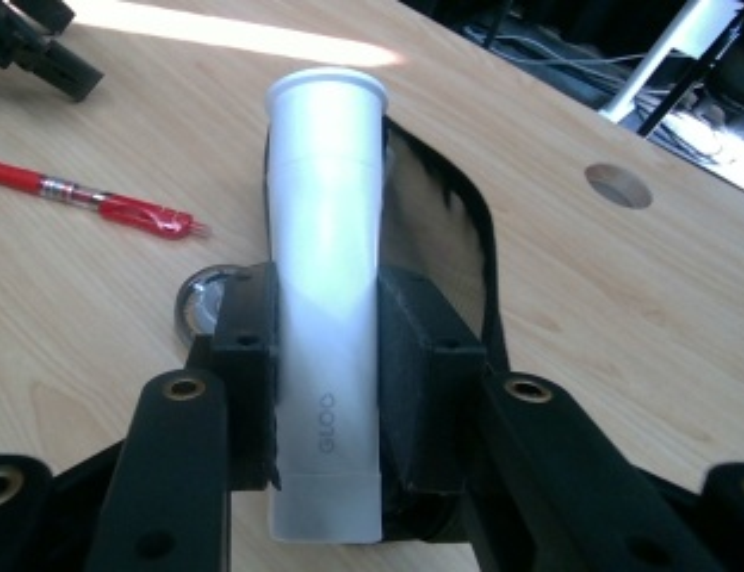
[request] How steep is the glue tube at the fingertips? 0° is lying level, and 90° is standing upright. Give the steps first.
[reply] Ends: upper (325, 69); lower (326, 541)
Axis, lower to upper (right, down, forward): (-0.02, -0.98, 0.17)
Up: (0.30, -0.60, -0.74)
Result: 27 degrees
